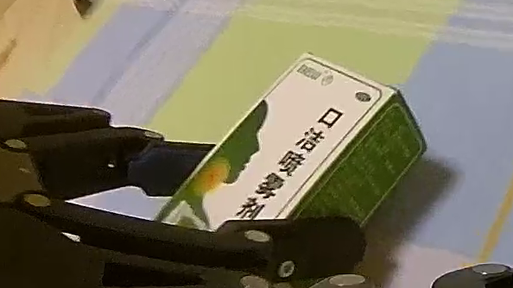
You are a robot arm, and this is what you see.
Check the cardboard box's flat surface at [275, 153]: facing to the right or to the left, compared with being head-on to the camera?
to the left
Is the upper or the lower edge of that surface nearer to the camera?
the lower edge
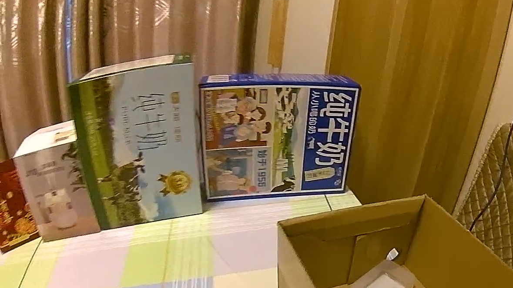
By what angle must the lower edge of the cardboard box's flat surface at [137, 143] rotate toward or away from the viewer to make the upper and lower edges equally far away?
turn it 22° toward the viewer
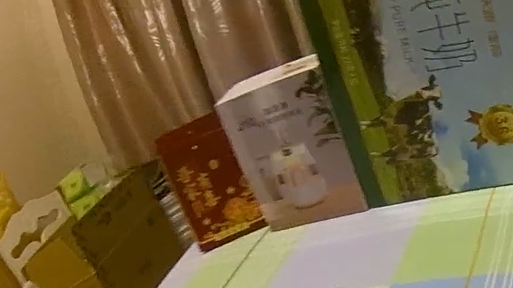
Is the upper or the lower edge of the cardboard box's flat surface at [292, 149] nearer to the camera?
the upper edge
